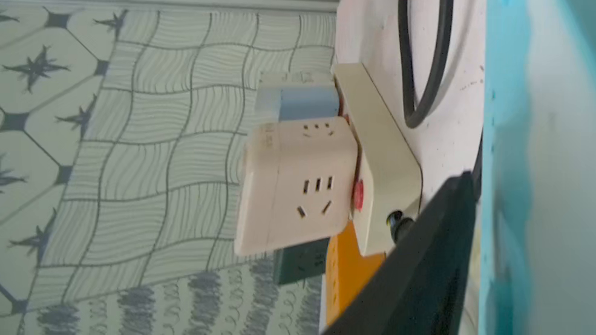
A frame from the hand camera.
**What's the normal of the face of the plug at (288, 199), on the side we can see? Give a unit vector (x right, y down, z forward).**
[0.13, 0.42, -0.90]

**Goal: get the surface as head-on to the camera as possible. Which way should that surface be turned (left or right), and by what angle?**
turn it left by 9 degrees

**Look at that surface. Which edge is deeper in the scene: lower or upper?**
lower

